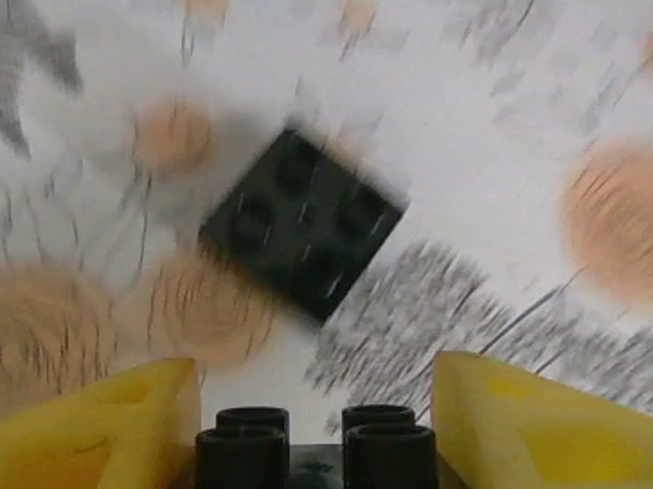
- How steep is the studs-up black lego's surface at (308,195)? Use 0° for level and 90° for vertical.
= 2°.
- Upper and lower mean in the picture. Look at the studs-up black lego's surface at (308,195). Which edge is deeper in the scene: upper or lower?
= The upper edge.
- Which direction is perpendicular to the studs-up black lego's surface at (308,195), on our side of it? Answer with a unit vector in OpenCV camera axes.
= (0.16, -0.19, -0.97)
